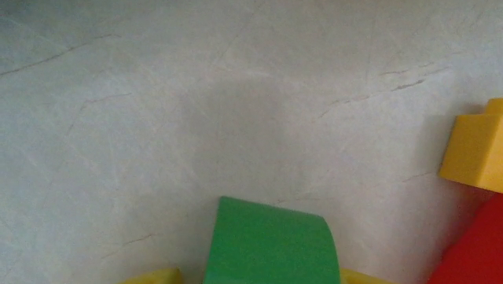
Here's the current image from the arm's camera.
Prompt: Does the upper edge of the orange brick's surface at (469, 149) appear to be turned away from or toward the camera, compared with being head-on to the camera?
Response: Away.

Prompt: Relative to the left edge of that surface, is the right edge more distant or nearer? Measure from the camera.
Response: Nearer.

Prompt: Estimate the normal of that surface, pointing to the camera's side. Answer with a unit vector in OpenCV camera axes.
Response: [-0.97, -0.20, -0.11]

